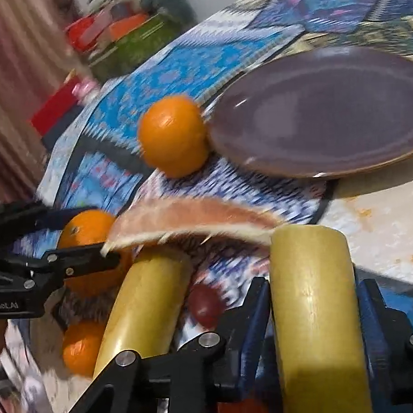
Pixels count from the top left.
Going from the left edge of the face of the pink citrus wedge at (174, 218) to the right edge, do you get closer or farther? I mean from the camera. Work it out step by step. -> Normal (right, down, forward): x=-0.13, y=-0.82, z=-0.55
Result: closer
